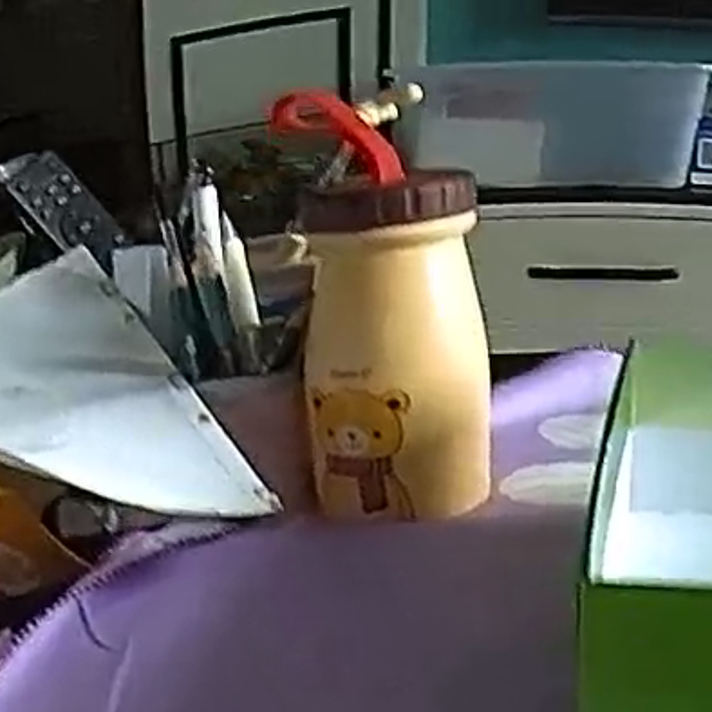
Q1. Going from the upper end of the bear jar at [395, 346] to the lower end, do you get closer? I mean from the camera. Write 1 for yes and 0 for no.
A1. 0

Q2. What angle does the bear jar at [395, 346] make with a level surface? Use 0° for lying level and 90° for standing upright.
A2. 85 degrees.

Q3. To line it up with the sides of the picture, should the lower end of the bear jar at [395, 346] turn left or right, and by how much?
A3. Turn it left by 3 degrees.

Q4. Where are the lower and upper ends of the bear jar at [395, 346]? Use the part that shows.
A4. [406, 521] and [390, 174]

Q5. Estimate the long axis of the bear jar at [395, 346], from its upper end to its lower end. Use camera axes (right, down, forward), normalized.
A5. [0.10, 0.98, 0.16]

